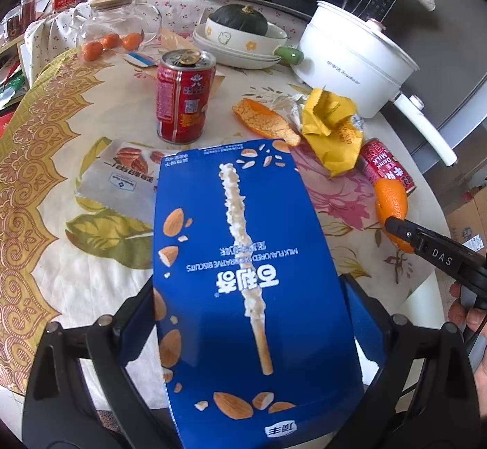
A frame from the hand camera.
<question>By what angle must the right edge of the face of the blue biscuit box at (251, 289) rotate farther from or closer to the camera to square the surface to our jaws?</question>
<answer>Turn it farther from the camera by 1 degree.</answer>
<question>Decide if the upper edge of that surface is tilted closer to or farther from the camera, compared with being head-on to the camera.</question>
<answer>Farther from the camera.</answer>
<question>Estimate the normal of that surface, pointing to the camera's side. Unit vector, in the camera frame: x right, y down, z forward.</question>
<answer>[-0.03, -0.49, -0.87]</answer>
